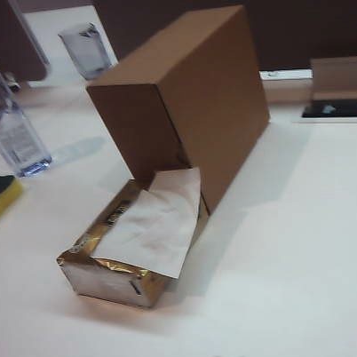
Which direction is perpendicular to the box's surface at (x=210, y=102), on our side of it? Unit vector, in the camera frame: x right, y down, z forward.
x=0.82, y=0.02, z=-0.58
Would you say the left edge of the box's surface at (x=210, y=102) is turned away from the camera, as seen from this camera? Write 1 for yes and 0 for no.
0
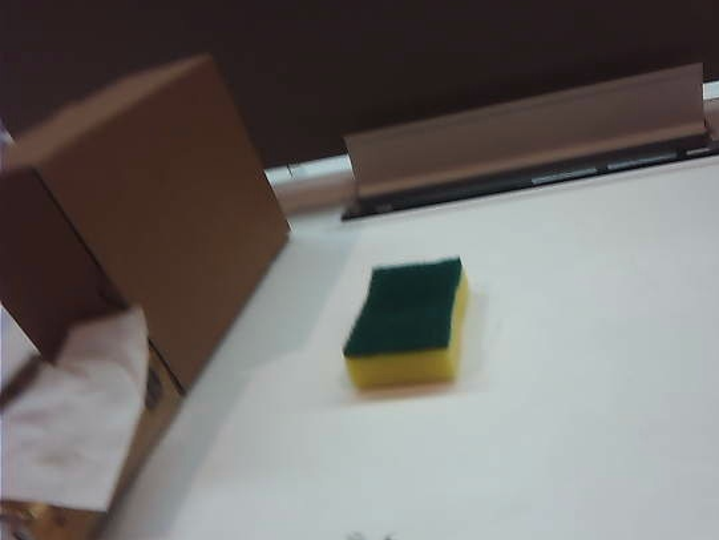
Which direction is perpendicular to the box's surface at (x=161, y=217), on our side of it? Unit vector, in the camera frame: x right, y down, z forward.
x=0.91, y=-0.17, z=-0.37
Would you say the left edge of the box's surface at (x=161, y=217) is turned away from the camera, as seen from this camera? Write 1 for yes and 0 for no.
0
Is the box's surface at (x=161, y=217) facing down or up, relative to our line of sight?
Up
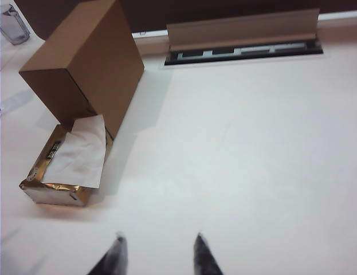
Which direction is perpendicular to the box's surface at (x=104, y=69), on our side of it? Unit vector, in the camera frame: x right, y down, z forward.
x=0.96, y=0.00, z=-0.29
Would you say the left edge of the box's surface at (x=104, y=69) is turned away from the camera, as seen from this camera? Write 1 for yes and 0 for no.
0
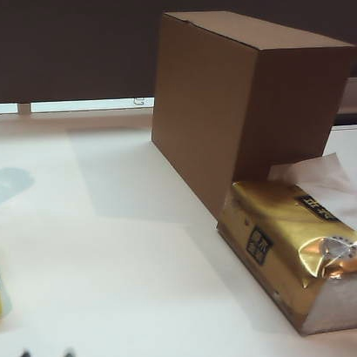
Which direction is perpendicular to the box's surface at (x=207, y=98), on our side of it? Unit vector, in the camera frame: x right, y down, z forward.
x=-0.93, y=0.09, z=-0.36
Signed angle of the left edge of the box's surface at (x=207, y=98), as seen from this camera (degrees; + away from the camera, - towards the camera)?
64
